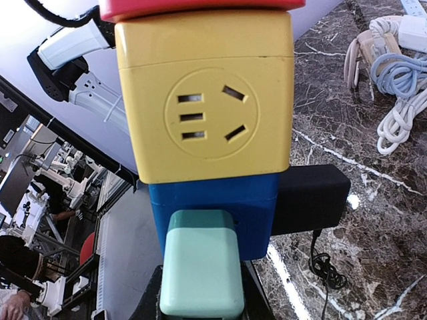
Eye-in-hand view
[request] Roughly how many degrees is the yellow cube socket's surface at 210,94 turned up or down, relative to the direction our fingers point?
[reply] down by 3°
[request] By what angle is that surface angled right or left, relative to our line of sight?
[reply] right by 3°
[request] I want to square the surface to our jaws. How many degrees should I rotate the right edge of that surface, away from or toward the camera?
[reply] turn it toward the camera by 3°
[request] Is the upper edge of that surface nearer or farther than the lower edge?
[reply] nearer
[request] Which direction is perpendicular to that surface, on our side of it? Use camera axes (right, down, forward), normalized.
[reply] (0.07, 0.47, -0.88)
